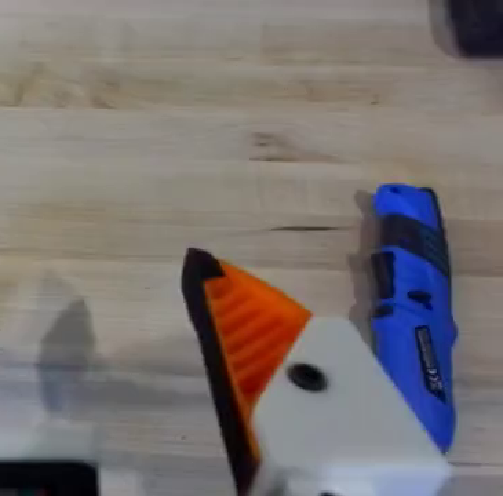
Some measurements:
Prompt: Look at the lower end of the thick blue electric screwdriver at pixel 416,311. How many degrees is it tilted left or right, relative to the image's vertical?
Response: Right by 5 degrees.

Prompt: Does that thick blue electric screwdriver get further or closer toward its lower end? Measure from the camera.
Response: Closer.

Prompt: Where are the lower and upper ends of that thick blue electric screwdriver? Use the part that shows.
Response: 428,449 and 404,182

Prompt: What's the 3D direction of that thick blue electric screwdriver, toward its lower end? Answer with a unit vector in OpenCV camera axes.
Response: [-0.01, 0.95, -0.31]

